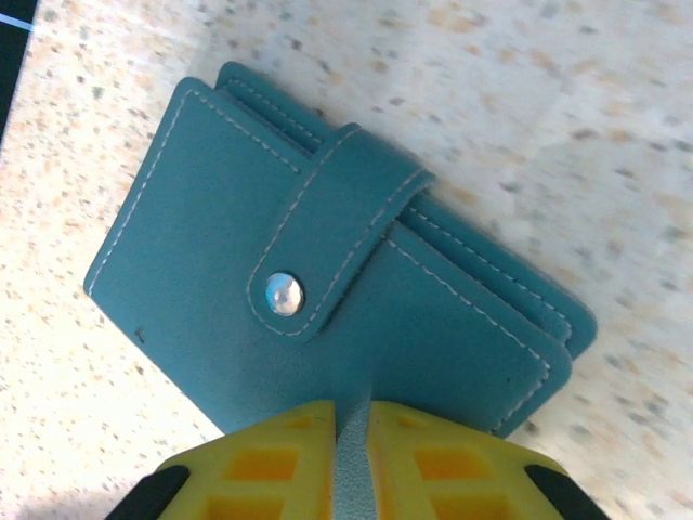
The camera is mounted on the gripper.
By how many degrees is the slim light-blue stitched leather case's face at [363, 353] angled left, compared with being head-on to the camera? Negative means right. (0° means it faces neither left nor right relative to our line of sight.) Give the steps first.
Normal (right, down, forward): (-0.36, 0.07, -0.93)
Result: 19

